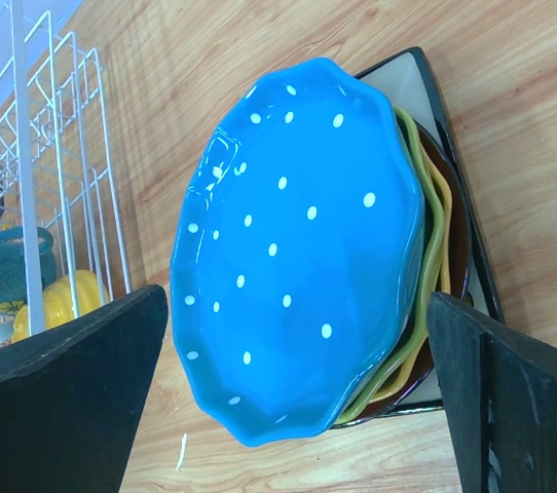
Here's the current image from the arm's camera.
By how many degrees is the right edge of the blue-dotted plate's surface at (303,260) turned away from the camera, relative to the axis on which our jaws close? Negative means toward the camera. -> -46
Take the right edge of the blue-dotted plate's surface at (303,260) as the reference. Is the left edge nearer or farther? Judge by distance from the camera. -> farther
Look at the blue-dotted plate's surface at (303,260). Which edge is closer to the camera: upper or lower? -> lower
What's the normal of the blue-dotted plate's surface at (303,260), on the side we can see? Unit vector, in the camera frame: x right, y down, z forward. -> x=-0.78, y=-0.17, z=-0.60
